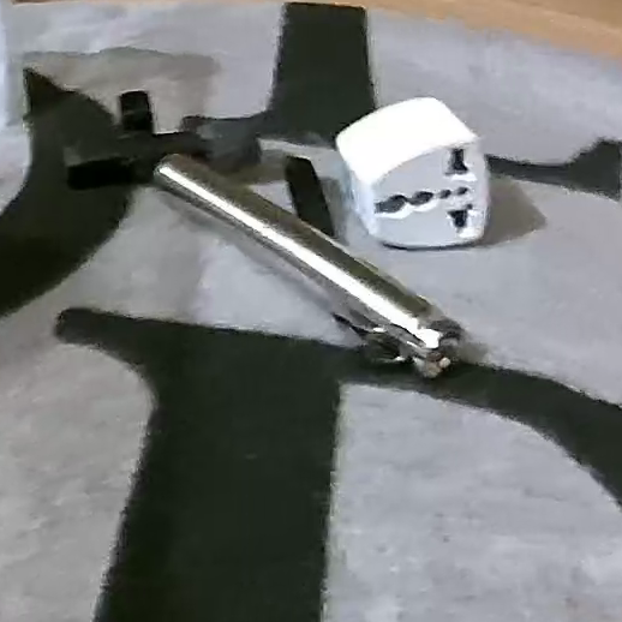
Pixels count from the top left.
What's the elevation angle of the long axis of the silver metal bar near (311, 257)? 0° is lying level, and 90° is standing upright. 1°
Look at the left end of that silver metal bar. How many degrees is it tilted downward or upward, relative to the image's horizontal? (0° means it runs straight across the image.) Up by 33°
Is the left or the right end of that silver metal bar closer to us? Right
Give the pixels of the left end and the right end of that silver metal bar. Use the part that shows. (157, 164) and (459, 359)
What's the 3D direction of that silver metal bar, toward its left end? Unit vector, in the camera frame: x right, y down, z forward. (-0.70, -0.49, 0.52)
